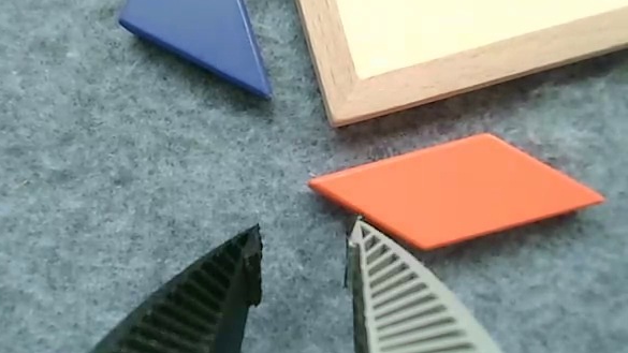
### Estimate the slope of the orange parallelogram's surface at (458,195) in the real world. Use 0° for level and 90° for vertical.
3 degrees.

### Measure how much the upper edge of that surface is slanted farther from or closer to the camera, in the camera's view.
Farther by 4 degrees.

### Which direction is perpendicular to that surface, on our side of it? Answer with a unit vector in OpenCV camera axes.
(0.03, -0.10, -0.99)

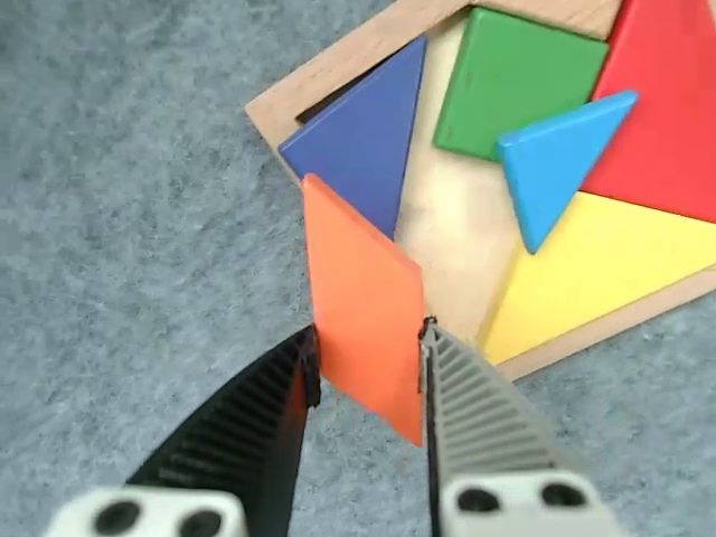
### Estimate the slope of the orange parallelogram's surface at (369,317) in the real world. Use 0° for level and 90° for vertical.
16 degrees.

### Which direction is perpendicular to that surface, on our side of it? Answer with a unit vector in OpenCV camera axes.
(-0.27, 0.39, -0.88)

